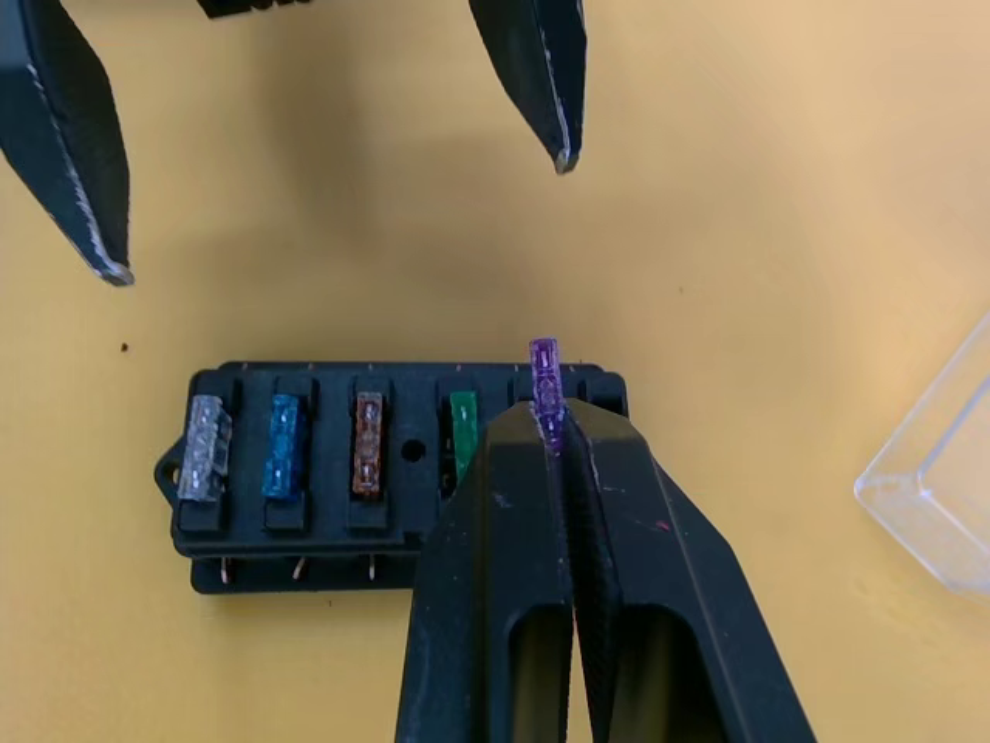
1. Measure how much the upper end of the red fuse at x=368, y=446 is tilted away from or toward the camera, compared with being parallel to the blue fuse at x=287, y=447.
0°
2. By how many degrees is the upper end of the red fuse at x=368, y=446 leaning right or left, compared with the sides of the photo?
right by 2°
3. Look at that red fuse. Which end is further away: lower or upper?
upper
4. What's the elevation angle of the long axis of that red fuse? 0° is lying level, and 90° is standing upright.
5°
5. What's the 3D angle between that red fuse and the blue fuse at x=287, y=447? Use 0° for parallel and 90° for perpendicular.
0°
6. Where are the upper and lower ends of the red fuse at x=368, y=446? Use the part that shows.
x=370, y=393 and x=366, y=500
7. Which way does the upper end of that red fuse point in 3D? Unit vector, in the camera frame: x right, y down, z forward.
[-0.04, -0.92, 0.39]
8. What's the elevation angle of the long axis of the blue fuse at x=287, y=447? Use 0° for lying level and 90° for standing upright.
5°
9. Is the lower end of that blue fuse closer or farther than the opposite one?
closer
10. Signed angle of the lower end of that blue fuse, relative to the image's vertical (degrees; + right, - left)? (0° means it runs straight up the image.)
-6
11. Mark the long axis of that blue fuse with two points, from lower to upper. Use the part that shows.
x=281, y=500 and x=292, y=395
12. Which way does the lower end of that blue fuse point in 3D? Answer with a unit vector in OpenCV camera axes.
[0.04, 0.92, -0.39]
